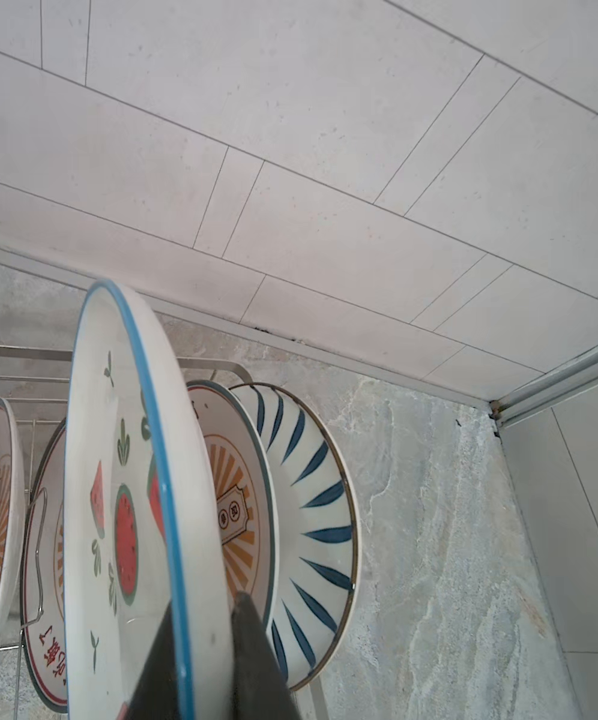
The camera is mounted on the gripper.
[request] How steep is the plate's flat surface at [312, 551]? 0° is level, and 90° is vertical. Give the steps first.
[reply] Normal (right, down, forward): x=-0.74, y=-0.23, z=-0.63
Up: x=0.49, y=-0.53, z=-0.70
Result: 79 degrees
